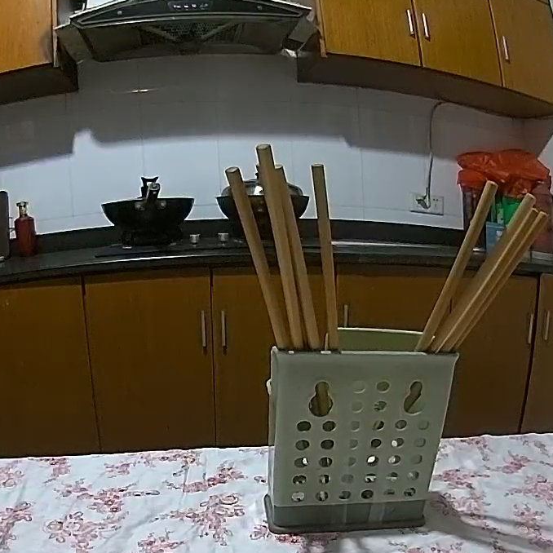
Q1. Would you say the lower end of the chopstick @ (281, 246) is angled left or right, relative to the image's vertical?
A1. right

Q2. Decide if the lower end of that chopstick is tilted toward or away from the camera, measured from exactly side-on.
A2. away from the camera

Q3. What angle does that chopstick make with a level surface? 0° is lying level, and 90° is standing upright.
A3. 60°

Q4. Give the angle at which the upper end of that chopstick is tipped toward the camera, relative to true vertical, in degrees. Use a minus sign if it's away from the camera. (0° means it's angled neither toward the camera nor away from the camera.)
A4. 29

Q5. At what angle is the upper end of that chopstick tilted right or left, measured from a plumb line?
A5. 10° left

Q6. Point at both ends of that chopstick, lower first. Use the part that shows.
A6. (299, 349) and (260, 144)

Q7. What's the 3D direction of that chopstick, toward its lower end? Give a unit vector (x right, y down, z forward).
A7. (0.15, 0.82, 0.55)

